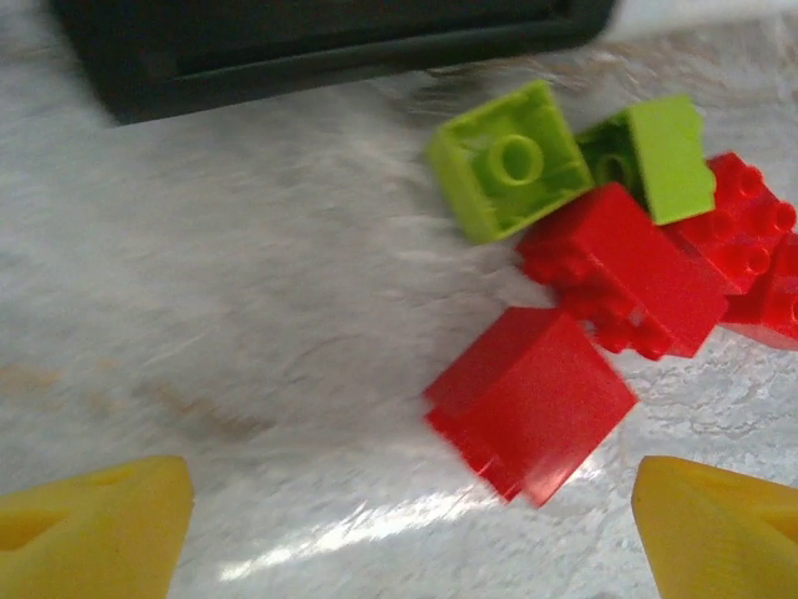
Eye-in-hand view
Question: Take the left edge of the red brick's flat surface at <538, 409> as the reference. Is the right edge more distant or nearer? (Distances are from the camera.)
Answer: more distant

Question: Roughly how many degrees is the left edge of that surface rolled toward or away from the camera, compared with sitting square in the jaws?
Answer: 14 deg toward

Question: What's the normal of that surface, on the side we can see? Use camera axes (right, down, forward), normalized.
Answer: (0.22, 0.00, -0.98)

